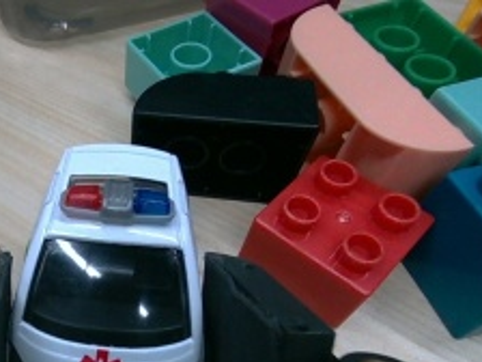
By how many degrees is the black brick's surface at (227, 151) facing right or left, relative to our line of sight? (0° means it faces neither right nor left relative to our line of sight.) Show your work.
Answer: Normal (right, down, forward): [0.01, 0.77, -0.64]
Result: 0°
